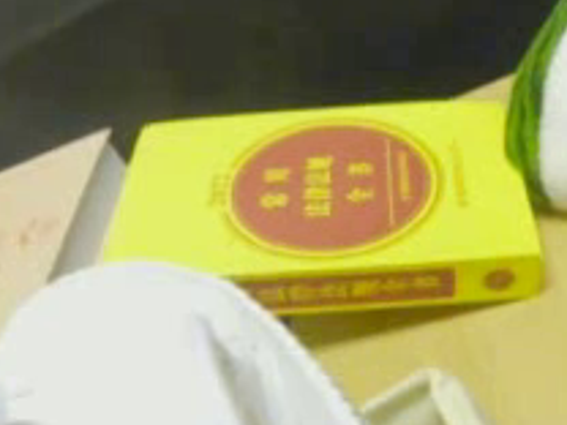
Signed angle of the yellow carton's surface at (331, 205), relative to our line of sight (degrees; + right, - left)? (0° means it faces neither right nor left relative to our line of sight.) -8
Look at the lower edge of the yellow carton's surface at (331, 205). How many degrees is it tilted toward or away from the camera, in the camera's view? 44° toward
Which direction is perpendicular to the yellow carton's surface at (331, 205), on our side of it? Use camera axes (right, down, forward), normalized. [-0.14, -0.68, -0.72]
